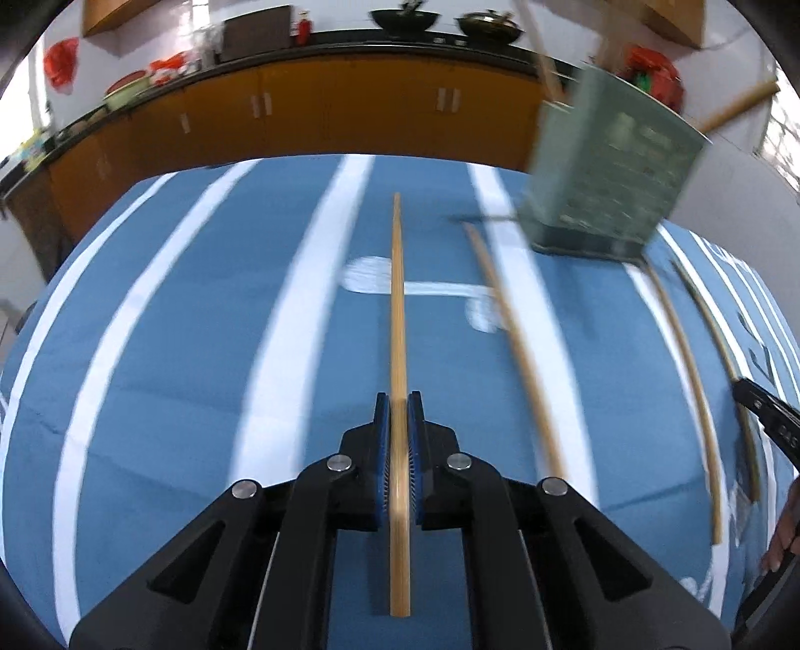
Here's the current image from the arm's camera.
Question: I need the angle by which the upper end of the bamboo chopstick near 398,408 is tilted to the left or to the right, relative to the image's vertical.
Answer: To the left by 1 degree.

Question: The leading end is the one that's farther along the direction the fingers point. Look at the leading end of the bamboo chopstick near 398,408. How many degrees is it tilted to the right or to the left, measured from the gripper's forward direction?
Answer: To the left by 1 degree.

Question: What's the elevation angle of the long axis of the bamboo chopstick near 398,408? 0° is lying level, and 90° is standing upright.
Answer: 2 degrees.

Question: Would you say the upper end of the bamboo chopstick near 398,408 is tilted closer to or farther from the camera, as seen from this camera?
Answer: Farther from the camera.

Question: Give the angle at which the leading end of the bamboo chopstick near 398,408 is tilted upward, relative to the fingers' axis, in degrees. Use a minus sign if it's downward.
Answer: 35

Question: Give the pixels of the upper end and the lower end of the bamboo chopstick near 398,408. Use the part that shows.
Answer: 396,193 and 401,618

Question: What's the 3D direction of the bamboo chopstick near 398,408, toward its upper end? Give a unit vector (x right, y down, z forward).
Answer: x=-0.01, y=-0.77, z=0.64

